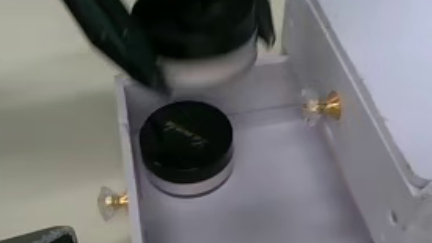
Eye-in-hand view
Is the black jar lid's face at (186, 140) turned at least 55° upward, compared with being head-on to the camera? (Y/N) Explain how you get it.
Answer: Normal (right, down, forward): x=0.00, y=-0.63, z=-0.78
Result: N
